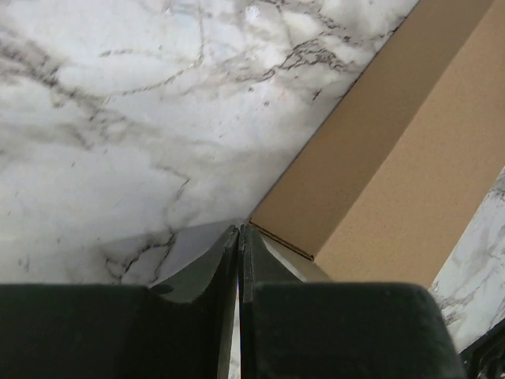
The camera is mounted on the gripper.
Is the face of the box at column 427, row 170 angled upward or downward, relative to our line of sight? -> down
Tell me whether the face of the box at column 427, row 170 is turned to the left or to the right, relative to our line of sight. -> right
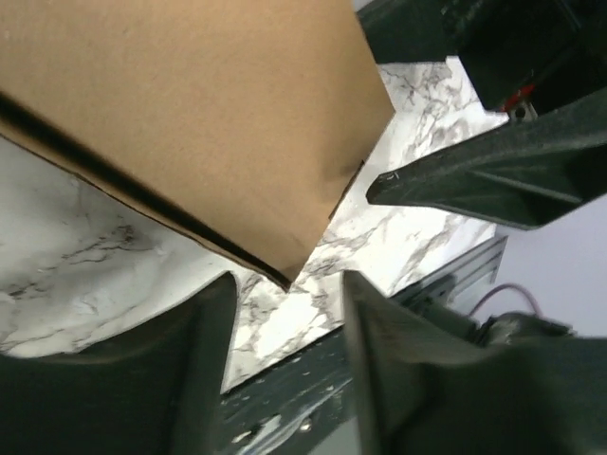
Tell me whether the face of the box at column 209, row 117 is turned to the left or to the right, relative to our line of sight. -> right
